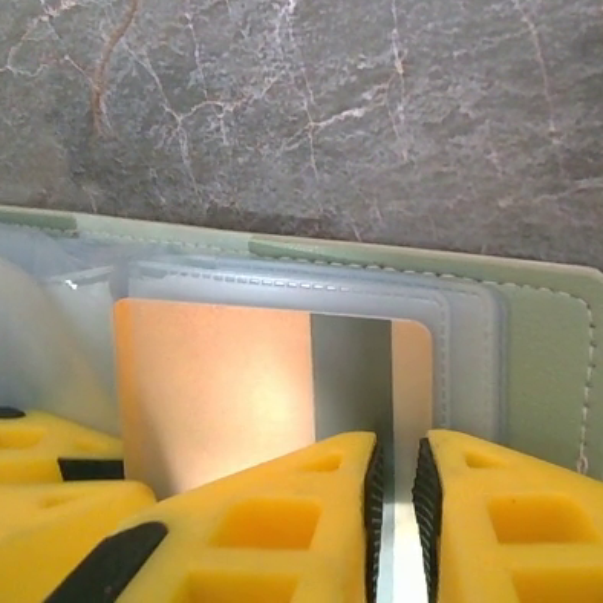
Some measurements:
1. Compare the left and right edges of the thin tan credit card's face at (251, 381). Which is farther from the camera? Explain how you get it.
Normal (right, down, forward): [-0.43, 0.21, -0.88]
Result: left
